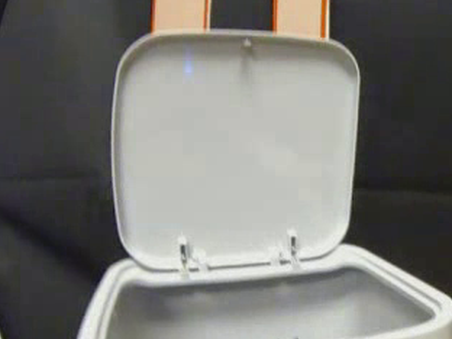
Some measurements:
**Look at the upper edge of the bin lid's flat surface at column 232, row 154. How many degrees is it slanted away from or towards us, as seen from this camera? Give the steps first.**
Normal (right, down, forward): (0.14, 0.16, -0.98)
Result: 7° towards

